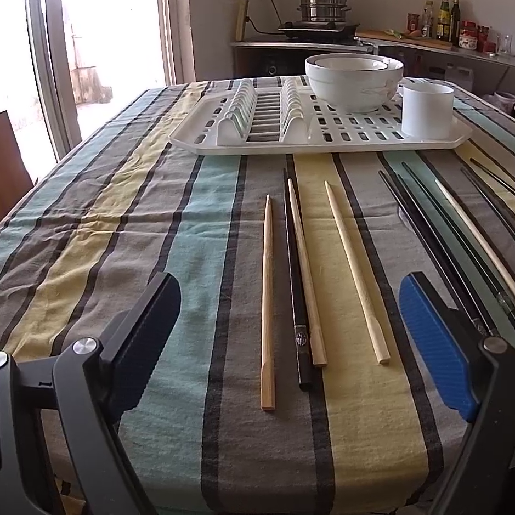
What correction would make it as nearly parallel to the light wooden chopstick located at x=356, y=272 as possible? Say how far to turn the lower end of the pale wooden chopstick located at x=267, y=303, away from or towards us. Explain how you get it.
Ends: lower x=267, y=410; upper x=268, y=194
Axis, upper to lower (right, down, forward): x=-0.04, y=0.66, z=-0.75
Other ends: lower x=385, y=363; upper x=326, y=181
Other axis, upper to lower: x=0.00, y=0.66, z=-0.75
Result: 0 deg.
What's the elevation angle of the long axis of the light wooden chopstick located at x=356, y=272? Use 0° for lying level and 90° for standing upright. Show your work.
Ends: upper x=326, y=181; lower x=385, y=363
Axis, lower to upper (right, down, forward): x=0.00, y=-0.66, z=0.75
Up: x=-0.07, y=-0.74, z=-0.67
Result: 1 deg.
